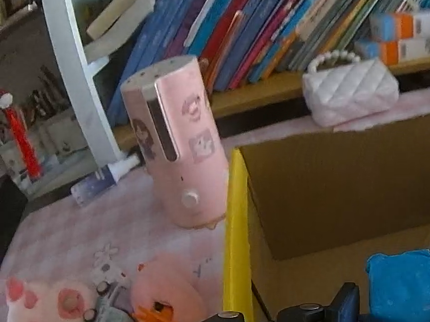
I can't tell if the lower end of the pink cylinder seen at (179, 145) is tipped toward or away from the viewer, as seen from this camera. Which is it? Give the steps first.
Ends: lower (209, 225); upper (156, 63)
Axis, upper to lower (right, down, forward): x=0.29, y=0.85, z=0.44
Result: Away from the viewer

